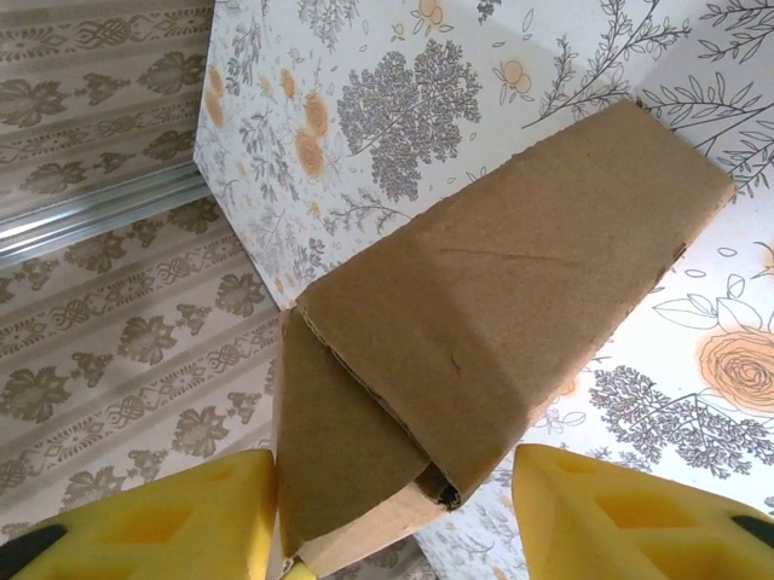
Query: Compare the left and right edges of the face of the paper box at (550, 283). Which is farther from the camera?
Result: right
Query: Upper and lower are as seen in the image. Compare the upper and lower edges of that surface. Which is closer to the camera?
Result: lower
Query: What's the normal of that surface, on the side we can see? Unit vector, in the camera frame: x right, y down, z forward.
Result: [0.26, -0.50, -0.83]
